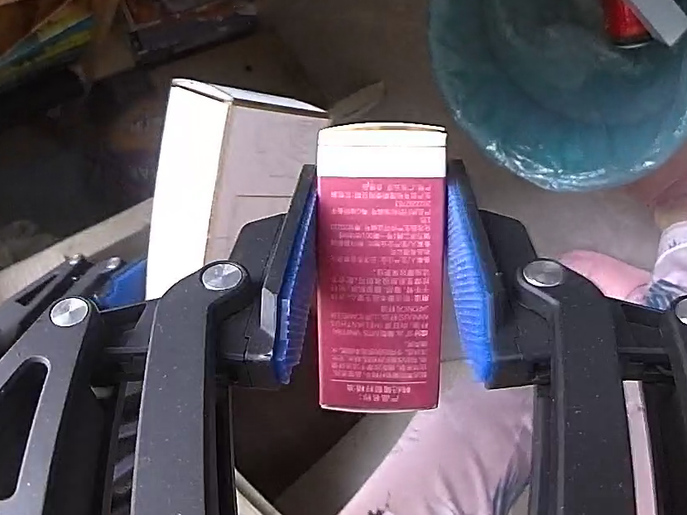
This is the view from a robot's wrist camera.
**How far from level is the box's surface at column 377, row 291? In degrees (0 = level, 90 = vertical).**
41 degrees.

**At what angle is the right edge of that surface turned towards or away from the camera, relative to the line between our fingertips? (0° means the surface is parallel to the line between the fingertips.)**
4 degrees towards.

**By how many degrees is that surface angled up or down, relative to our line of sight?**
17 degrees down.

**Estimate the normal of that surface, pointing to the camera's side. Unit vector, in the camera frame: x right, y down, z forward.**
[-0.13, 0.23, -0.96]

